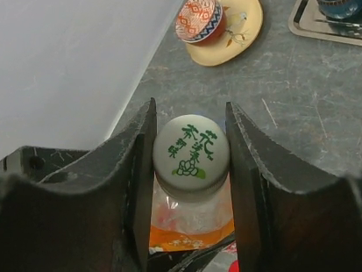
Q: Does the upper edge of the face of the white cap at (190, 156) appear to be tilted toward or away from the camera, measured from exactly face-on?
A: away
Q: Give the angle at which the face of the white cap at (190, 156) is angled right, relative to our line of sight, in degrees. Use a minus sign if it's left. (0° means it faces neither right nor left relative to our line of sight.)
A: -2
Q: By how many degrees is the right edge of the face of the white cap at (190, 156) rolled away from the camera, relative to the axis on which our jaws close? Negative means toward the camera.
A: -1
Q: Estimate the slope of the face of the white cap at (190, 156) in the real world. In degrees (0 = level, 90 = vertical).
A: 33°
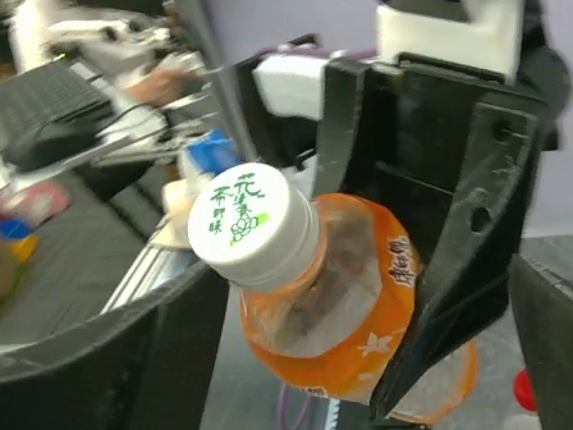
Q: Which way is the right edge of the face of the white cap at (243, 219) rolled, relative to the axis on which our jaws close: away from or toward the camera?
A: toward
